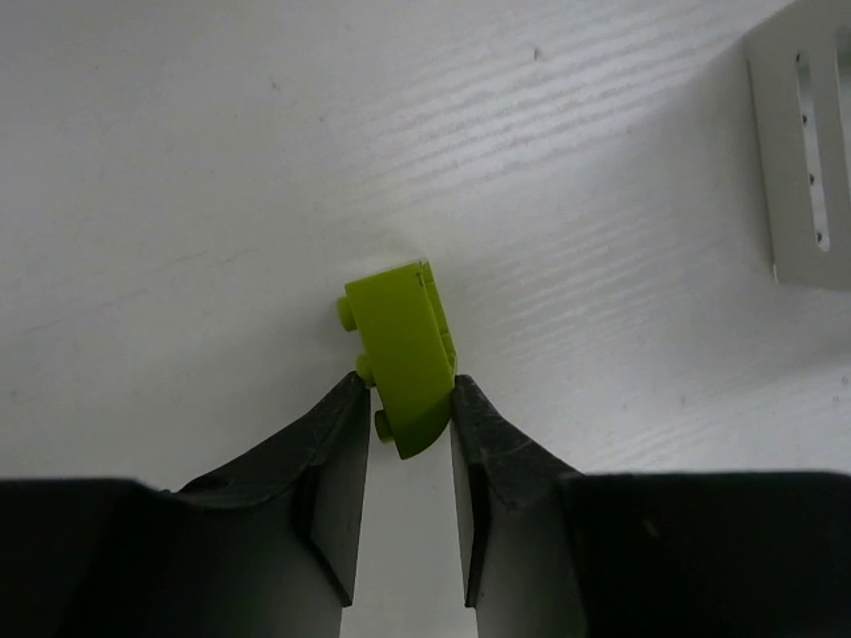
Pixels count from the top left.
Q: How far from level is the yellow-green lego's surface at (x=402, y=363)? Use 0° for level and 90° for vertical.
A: 2 degrees
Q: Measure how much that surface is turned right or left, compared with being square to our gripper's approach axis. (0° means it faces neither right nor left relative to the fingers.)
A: left by 4 degrees
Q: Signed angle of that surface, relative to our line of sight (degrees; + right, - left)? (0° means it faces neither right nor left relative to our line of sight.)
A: -6
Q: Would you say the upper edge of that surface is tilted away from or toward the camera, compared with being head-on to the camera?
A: toward
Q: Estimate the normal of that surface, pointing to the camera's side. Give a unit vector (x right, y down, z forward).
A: [-0.06, 0.15, -0.99]
